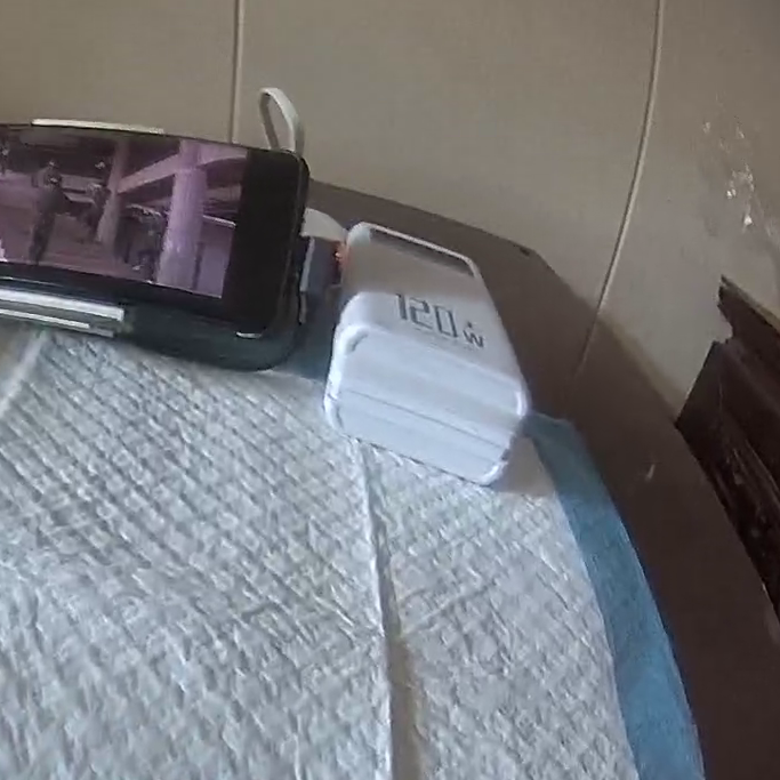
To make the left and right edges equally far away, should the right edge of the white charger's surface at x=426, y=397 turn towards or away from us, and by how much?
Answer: Turn it 3 degrees towards us
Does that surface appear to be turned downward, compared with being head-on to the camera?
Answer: Yep
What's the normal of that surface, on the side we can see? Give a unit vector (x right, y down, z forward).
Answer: x=0.00, y=0.38, z=-0.93
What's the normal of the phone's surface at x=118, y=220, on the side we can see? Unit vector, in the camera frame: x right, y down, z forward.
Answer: x=0.11, y=-0.12, z=-0.99
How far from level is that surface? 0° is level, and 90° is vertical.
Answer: 56 degrees
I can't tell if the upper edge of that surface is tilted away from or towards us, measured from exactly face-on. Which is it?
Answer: Away
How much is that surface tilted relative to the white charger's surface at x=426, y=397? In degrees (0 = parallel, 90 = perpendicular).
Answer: 30 degrees
